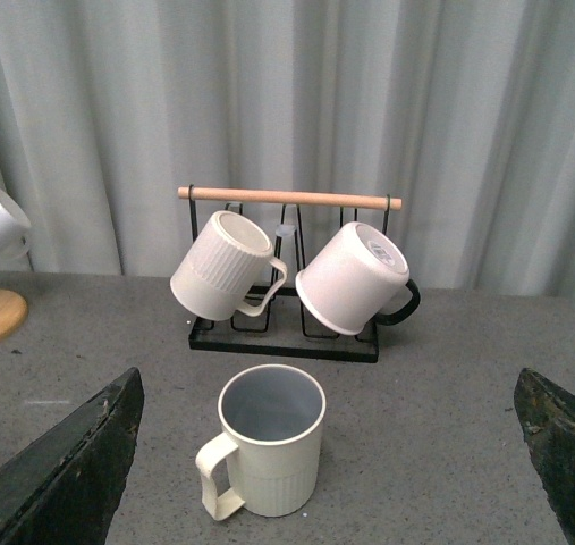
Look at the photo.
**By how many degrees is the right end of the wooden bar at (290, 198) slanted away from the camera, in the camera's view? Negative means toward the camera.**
-6

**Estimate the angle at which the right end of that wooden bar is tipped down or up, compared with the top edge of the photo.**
Down by 3°

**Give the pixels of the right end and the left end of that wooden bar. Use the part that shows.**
(402, 203) and (178, 192)

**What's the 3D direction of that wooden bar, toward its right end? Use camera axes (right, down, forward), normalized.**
(0.99, 0.07, -0.10)

